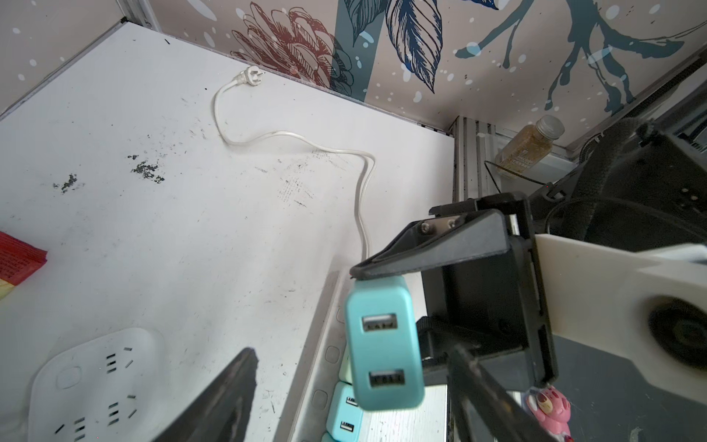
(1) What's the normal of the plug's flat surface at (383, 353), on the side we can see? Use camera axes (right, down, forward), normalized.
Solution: x=-0.14, y=-0.05, z=-0.99
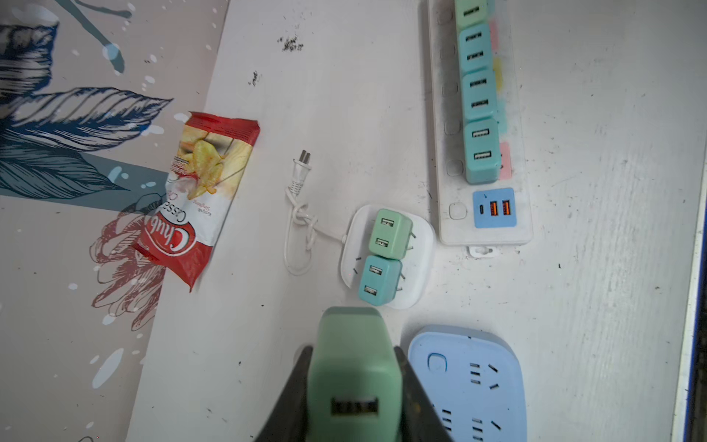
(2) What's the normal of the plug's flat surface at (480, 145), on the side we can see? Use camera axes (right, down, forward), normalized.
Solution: x=-0.41, y=-0.15, z=-0.90
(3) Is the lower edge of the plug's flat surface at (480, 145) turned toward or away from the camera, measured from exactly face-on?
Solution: toward the camera
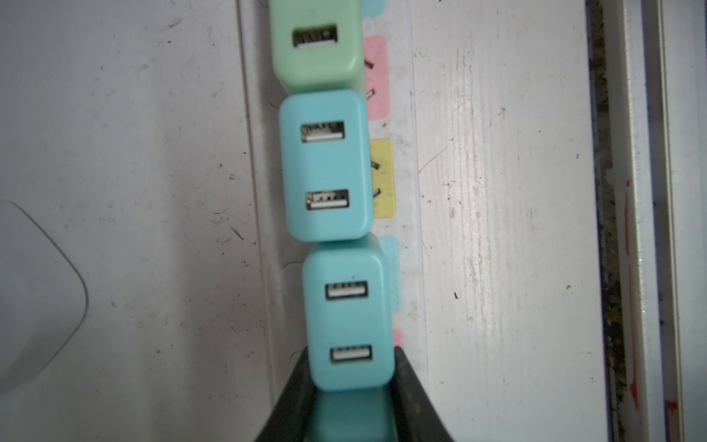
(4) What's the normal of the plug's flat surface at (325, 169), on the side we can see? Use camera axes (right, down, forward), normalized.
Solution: x=-0.05, y=0.07, z=-1.00
